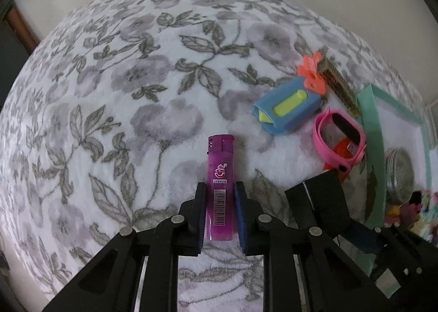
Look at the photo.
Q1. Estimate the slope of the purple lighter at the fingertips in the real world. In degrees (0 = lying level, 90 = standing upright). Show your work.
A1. Ends: upper (220, 134); lower (221, 241)
Axis, lower to upper (right, down, forward): [-0.01, -0.98, 0.19]
Up: [0.02, -0.21, -0.98]
Result: 2 deg.

